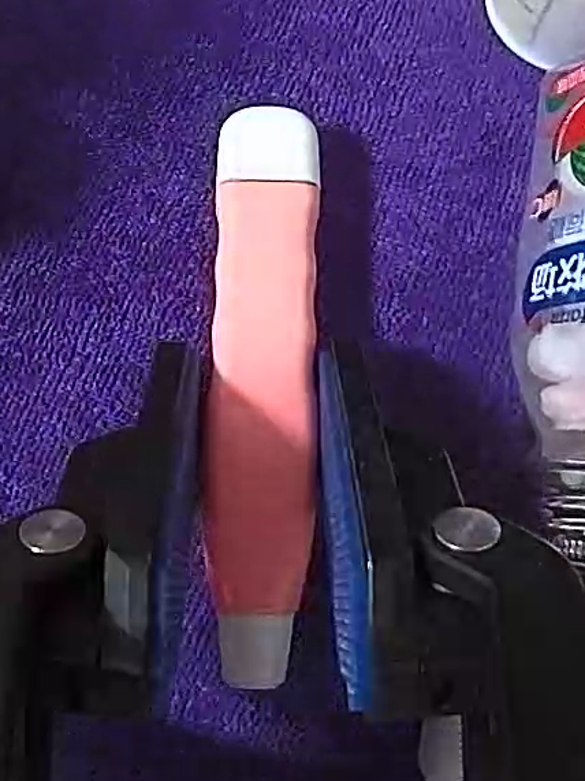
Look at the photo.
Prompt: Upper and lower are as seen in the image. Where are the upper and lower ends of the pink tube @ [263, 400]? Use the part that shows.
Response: [275, 108] and [250, 690]

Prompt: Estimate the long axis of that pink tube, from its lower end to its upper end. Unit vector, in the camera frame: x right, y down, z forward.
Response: (0.03, -0.99, 0.15)

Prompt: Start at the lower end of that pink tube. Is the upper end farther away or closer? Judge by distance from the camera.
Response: Farther away

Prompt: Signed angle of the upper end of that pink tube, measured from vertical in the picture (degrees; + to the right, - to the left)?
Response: 2

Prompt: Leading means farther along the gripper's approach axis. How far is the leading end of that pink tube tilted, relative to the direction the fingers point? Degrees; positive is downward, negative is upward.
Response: -51

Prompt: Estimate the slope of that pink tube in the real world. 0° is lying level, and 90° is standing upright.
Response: 2°

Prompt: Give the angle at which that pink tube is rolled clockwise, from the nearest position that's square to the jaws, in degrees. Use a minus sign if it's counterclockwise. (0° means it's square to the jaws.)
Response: 3

